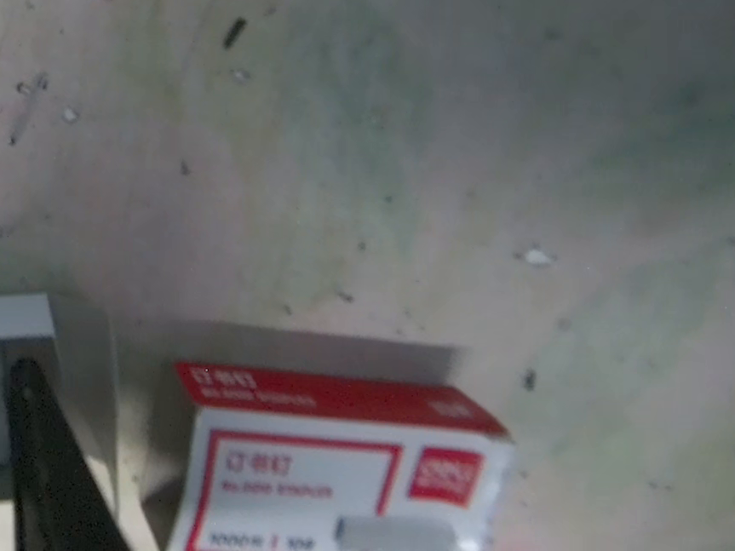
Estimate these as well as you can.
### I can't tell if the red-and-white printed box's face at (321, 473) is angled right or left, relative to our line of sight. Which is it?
Right.

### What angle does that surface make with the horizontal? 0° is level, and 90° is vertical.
3 degrees.

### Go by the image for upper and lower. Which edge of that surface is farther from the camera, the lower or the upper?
Lower.

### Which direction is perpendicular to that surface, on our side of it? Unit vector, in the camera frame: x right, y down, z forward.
[0.54, 0.45, -0.71]

